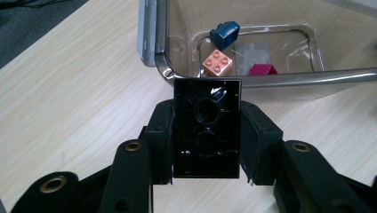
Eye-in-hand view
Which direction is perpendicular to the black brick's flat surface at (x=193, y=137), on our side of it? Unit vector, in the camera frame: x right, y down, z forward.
[-0.02, -0.02, -1.00]
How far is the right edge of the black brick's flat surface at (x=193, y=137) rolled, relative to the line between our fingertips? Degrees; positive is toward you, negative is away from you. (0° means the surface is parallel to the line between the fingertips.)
1
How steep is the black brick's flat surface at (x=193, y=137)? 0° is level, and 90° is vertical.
14 degrees
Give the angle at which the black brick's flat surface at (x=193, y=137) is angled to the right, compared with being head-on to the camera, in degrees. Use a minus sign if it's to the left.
0
